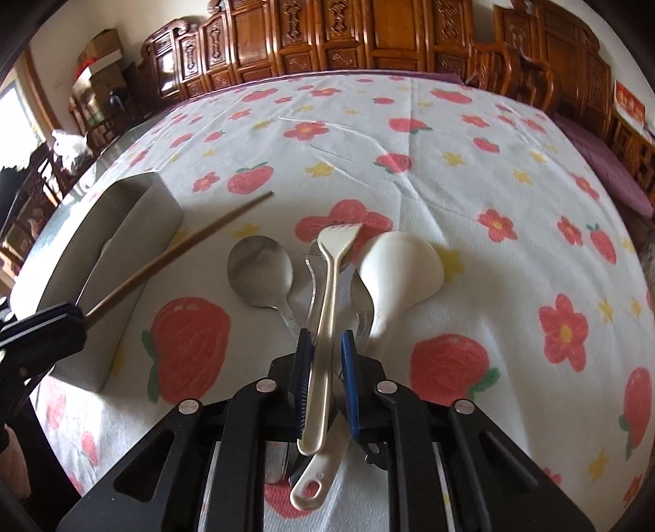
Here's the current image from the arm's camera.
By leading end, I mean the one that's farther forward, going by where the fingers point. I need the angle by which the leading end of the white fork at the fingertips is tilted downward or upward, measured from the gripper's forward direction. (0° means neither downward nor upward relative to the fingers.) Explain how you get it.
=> Ends: upper [336, 221]; lower [314, 456]
Axis, lower to upper (right, down, forward): (0.09, -0.89, 0.44)
Fingers: (-0.01, -0.22, 0.98)
Result: 51° upward
